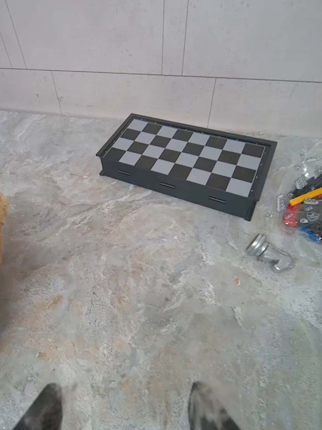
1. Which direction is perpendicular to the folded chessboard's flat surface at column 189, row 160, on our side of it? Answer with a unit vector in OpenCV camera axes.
(0.02, -0.68, -0.74)
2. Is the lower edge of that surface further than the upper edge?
no
